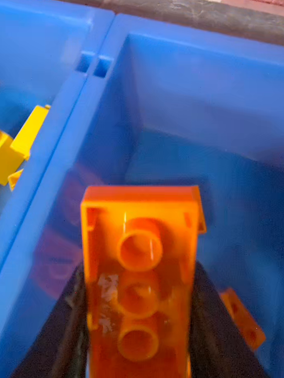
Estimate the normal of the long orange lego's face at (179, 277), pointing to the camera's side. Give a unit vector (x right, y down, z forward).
[0.03, 0.34, -0.94]
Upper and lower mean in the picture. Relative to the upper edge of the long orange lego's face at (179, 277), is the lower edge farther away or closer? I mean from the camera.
Farther away
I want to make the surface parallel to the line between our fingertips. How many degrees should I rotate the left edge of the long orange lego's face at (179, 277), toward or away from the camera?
Turn it 1° toward the camera
